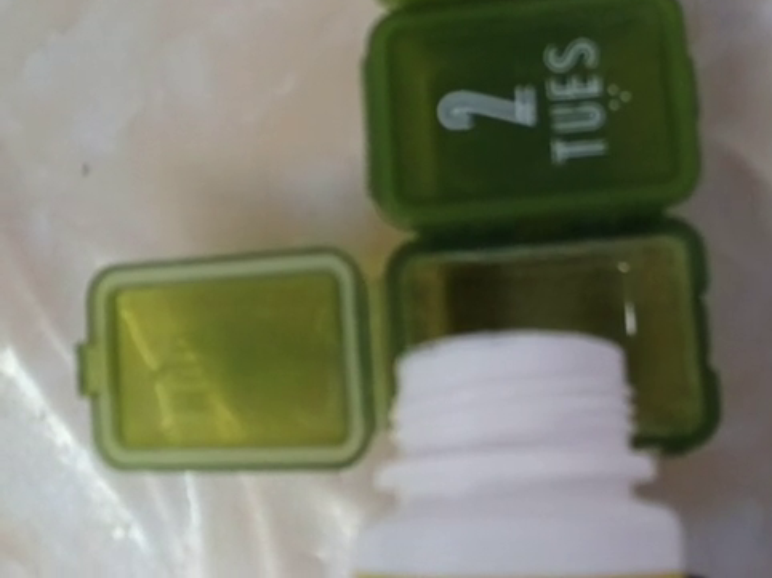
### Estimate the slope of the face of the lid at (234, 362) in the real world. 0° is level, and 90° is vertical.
1°

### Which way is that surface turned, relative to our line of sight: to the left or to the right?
left

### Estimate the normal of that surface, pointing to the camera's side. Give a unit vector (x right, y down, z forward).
(-0.26, 0.00, -0.97)

